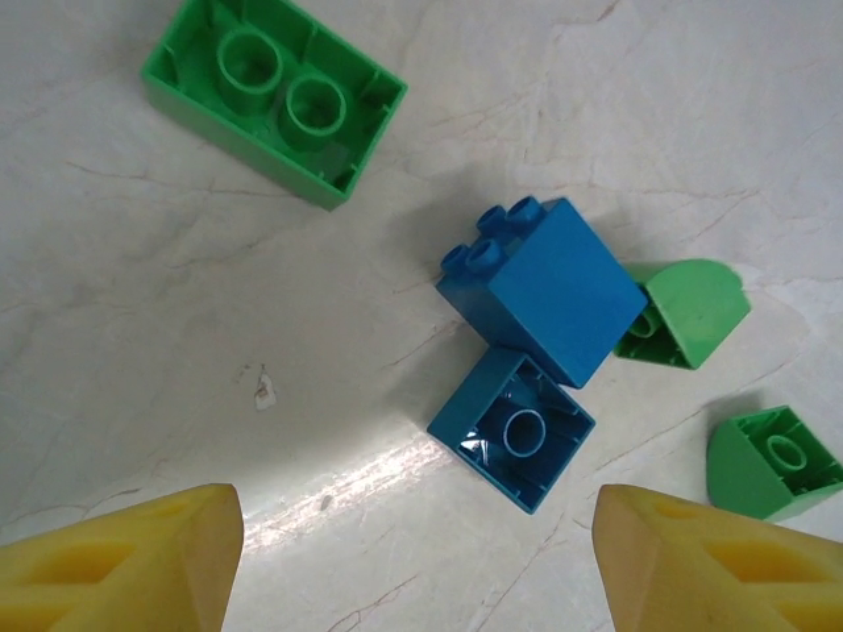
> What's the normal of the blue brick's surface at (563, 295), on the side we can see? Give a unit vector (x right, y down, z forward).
(0.35, 0.04, -0.94)
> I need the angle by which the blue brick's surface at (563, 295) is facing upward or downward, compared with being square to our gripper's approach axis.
Upward by 23°
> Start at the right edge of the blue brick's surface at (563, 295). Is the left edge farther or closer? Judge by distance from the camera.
Closer
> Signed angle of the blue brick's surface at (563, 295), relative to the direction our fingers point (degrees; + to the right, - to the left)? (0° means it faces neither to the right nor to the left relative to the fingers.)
21
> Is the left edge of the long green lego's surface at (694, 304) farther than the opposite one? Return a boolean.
False
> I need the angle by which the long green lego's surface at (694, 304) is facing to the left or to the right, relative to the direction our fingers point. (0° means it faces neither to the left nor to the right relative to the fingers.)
To the right by 22°
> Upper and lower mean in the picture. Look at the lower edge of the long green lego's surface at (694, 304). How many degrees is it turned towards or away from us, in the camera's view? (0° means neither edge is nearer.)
Away from us by 1°
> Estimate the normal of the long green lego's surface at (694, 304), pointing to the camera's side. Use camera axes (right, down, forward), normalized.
(0.35, 0.03, -0.94)
